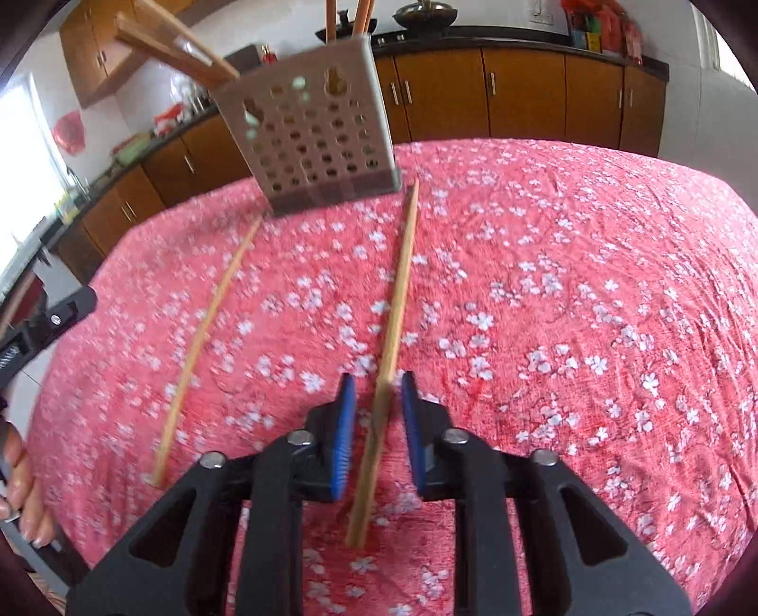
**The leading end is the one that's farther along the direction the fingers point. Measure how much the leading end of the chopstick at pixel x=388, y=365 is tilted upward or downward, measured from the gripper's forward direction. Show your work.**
Ends: upper x=417, y=179; lower x=353, y=547
Axis, lower to upper (right, down, forward): [0.17, -0.80, 0.57]
Fingers: [0.00, -0.26, 0.97]
Result: upward by 40 degrees

